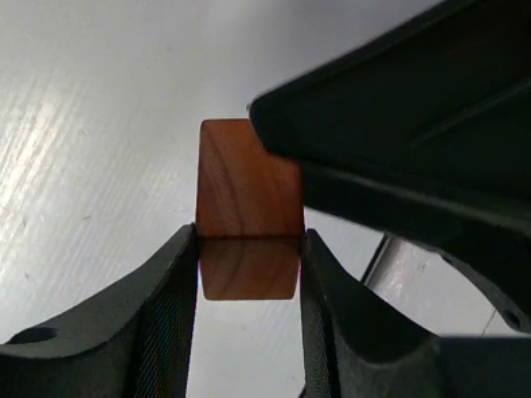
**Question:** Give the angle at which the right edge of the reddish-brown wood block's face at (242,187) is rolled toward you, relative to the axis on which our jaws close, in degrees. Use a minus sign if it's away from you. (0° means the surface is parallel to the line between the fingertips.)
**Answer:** -3

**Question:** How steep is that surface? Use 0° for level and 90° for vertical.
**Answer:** 34 degrees

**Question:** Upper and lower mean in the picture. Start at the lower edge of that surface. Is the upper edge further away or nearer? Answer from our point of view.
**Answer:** further away

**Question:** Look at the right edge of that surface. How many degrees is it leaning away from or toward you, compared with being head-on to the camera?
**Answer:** 0 degrees

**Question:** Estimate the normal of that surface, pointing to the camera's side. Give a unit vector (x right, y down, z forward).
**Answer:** (0.04, -0.34, -0.94)

